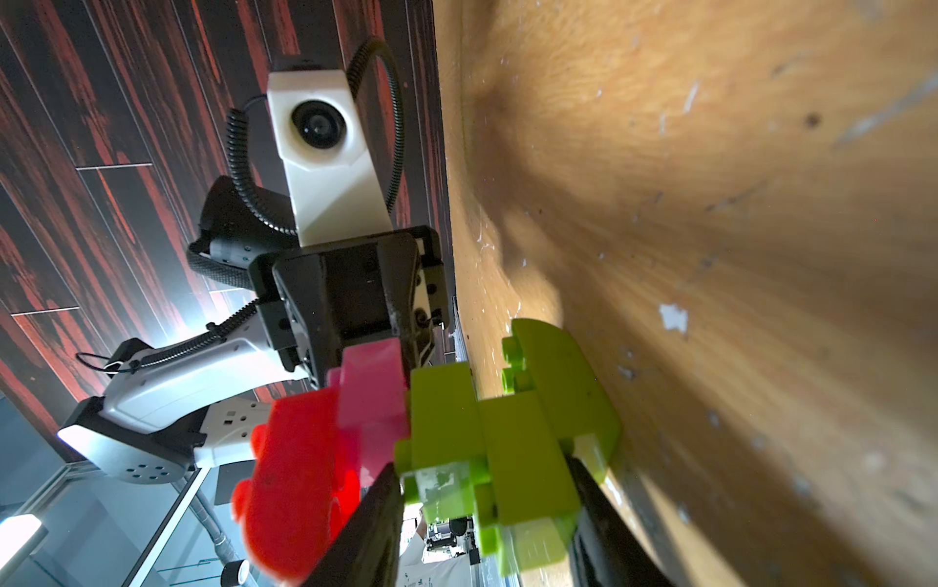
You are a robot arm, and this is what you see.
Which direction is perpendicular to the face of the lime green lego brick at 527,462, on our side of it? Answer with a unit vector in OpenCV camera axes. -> (-0.08, -0.78, -0.62)
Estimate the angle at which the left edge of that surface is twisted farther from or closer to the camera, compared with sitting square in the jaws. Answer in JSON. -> {"direction": "farther", "degrees": 4}
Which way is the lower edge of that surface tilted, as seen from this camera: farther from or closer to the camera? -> Closer
